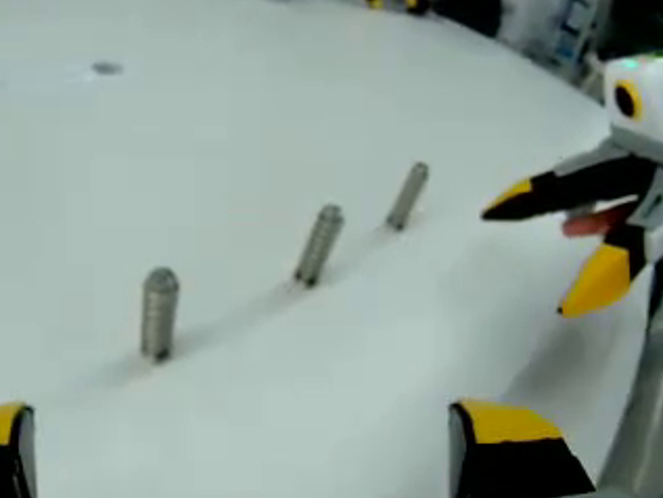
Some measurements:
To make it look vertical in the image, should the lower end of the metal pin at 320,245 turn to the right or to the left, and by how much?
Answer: Turn it 23° to the right.
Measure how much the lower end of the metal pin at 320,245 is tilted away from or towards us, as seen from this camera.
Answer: 38° away from us.
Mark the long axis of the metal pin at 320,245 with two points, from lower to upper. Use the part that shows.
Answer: 303,284 and 336,205
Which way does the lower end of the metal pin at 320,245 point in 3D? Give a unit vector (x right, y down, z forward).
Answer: [-0.32, 0.72, 0.61]
